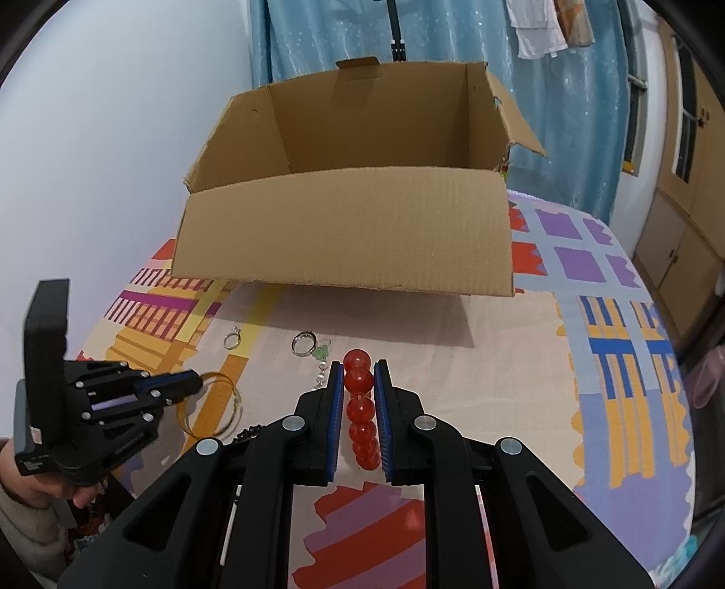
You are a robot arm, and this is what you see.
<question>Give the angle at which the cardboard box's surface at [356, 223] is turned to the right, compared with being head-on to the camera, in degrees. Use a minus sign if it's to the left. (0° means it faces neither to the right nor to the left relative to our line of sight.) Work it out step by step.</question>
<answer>Normal (right, down, forward): [-0.24, -0.12, -0.96]
Result: -16</answer>
